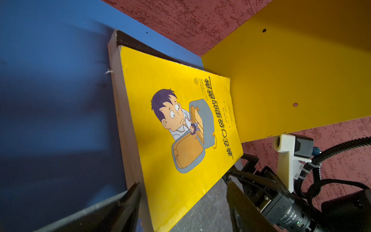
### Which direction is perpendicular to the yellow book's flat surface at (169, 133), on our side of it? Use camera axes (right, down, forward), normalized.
(0.73, -0.27, -0.63)

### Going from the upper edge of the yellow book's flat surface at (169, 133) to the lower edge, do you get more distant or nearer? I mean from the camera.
nearer

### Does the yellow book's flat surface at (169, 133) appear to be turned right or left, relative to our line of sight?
right

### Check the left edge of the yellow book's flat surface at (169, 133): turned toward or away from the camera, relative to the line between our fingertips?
toward

